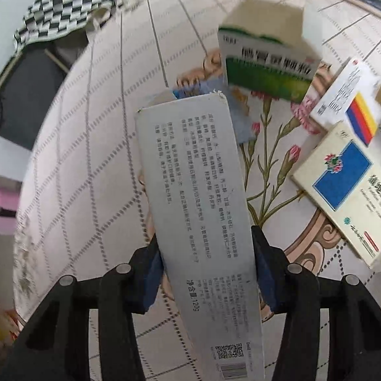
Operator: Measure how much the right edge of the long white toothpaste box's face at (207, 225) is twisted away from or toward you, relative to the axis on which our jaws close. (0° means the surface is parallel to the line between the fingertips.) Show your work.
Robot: Normal (right, down, forward): [-0.11, 0.06, -0.99]
Line between the fingertips: [1.00, 0.01, -0.07]
Result: 2 degrees toward
